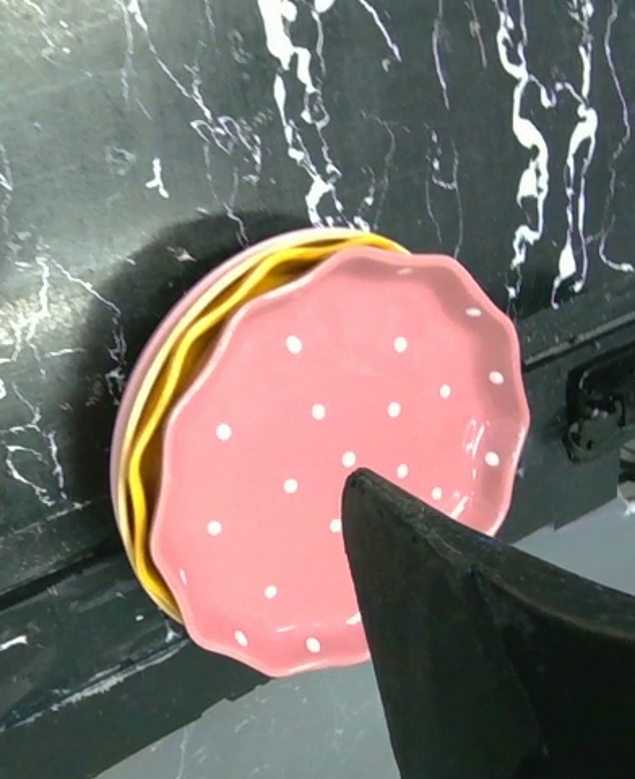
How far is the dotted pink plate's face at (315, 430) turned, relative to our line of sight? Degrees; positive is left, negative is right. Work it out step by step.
Normal (right, down, forward): [0.57, 0.29, -0.77]
Result: -37
